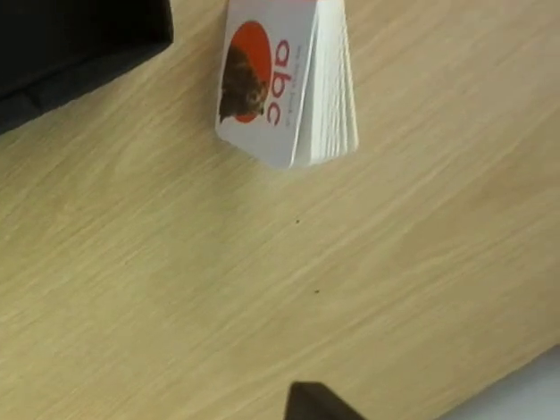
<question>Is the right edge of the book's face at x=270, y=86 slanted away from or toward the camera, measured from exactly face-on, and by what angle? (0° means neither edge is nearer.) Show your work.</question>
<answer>Normal (right, down, forward): [-0.87, 0.09, -0.48]
Result: Toward the camera by 62 degrees.</answer>
